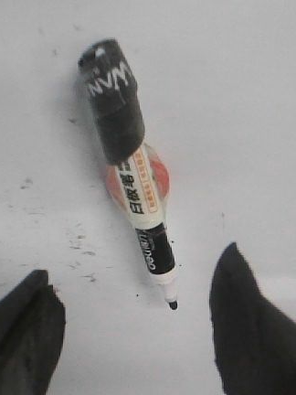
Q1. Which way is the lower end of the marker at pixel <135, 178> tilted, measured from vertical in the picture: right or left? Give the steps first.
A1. Ends: lower <172, 309>; upper <97, 42>
Result: right

